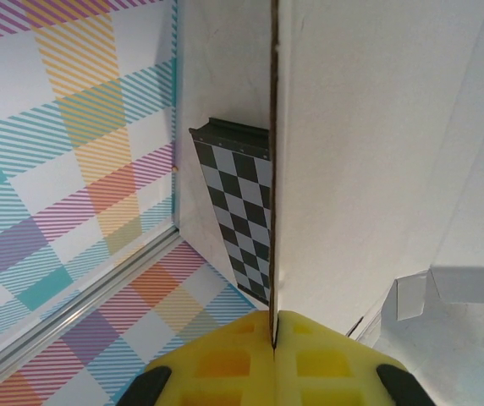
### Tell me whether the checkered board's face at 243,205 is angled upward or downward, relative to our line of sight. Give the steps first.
Normal (right, down, forward): (-0.67, 0.54, -0.52)
Result: down

